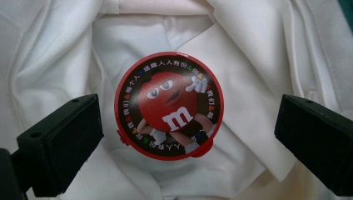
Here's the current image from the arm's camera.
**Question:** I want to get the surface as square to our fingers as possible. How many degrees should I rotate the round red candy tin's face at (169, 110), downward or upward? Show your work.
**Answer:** Normal (right, down, forward): (0.02, -0.14, -0.99)
Fingers: (0.00, -0.30, 0.95)
Result: Turn it 26 degrees down

